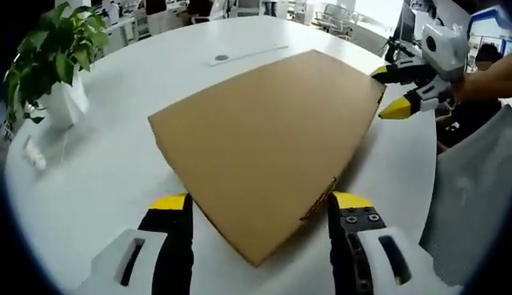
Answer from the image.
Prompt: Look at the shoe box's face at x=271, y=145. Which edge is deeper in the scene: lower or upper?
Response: the upper edge

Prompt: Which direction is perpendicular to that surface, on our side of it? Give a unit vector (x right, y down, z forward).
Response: x=0.07, y=-0.58, z=-0.81

